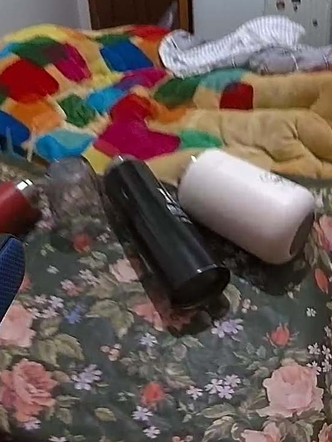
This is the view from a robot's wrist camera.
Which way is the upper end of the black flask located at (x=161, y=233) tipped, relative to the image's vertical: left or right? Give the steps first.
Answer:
Ends: upper (x=113, y=164); lower (x=211, y=300)
Result: Left.
